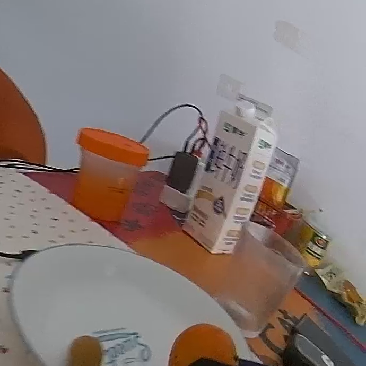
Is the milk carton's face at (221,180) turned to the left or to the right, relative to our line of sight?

Left.

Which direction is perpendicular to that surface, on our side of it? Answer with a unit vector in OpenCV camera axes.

(-0.62, -0.07, -0.78)

